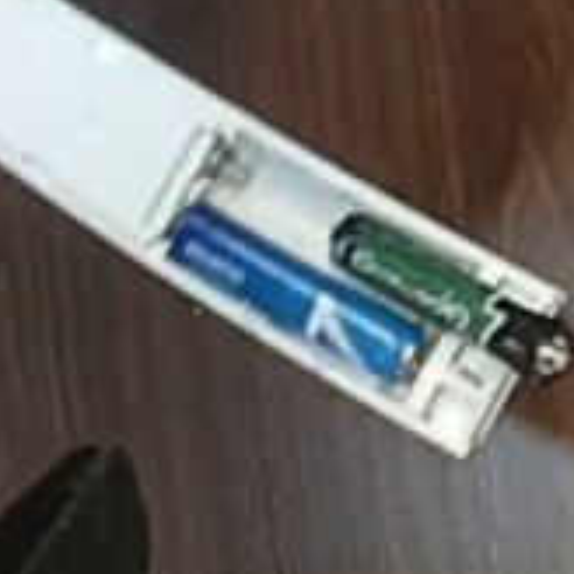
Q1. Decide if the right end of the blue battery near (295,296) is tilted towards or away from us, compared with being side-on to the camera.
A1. Towards

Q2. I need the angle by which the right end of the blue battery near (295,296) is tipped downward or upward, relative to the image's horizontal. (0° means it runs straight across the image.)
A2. Down by 29°

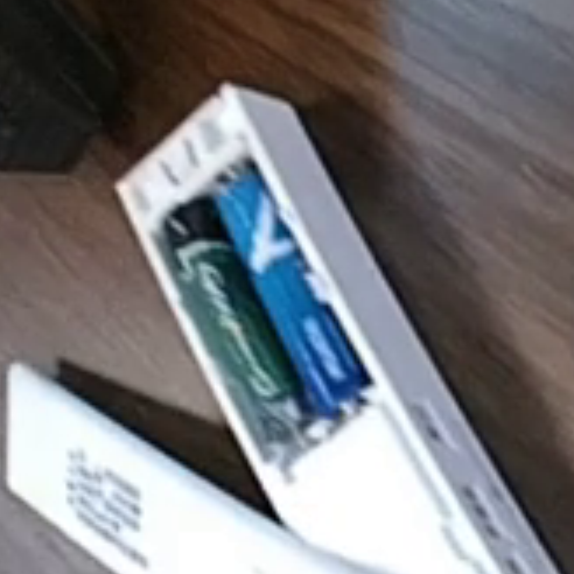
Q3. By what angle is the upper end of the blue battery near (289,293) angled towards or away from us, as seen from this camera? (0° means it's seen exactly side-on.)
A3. Away by 22°

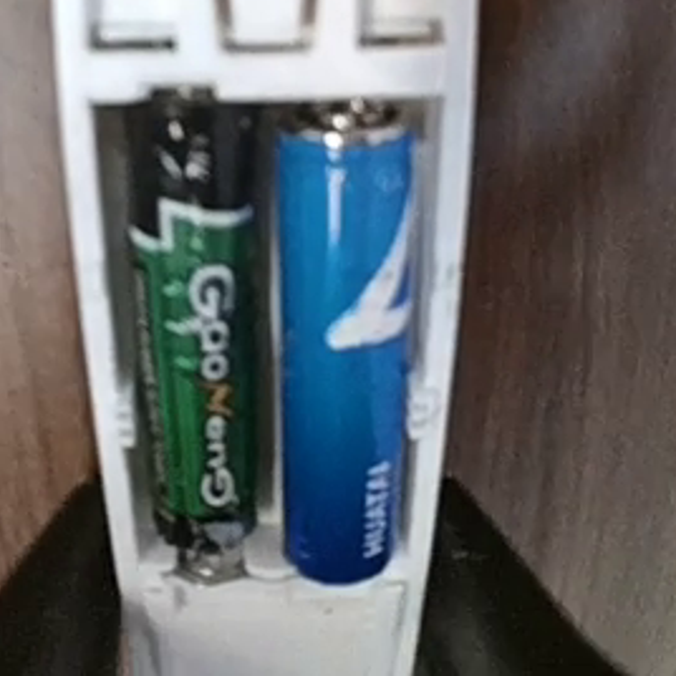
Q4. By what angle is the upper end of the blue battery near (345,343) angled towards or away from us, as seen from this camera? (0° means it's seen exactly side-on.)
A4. Towards by 33°

